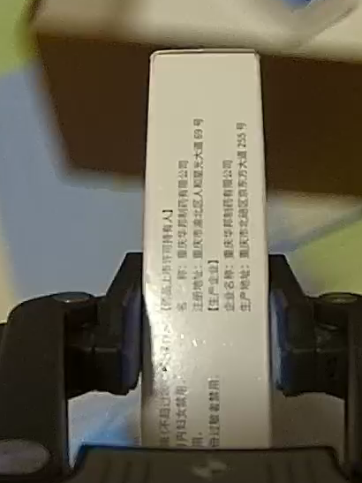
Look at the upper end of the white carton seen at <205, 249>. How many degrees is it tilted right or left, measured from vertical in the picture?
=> 0°
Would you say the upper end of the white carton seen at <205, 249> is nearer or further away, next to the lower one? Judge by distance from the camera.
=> further away
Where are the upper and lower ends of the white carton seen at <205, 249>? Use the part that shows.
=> <206, 50> and <205, 448>
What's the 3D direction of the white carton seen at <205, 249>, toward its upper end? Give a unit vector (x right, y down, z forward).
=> [0.02, -0.96, 0.27]
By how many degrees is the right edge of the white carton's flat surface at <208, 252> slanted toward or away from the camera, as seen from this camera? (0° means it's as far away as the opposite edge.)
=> 0°
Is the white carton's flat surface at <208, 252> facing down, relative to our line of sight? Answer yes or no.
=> no
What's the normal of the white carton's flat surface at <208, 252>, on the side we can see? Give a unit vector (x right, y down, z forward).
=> [-0.04, -0.27, -0.96]
